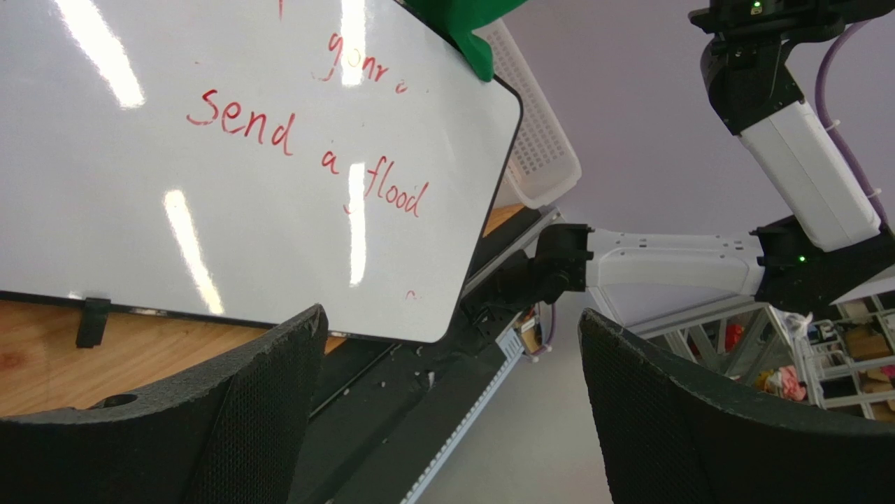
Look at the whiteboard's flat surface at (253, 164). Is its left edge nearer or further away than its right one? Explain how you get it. Normal (right, down, forward): (0.64, 0.23, -0.74)
Result: Nearer.
